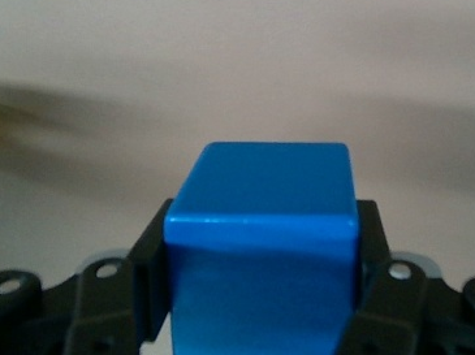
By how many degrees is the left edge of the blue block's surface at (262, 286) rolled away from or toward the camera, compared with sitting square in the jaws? 3° away
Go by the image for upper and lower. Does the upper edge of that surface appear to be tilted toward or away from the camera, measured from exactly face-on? Toward
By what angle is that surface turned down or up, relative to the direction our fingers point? 4° down
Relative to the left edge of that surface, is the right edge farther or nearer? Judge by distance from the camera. Nearer
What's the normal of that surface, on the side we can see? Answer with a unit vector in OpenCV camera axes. [-0.17, 0.42, -0.89]
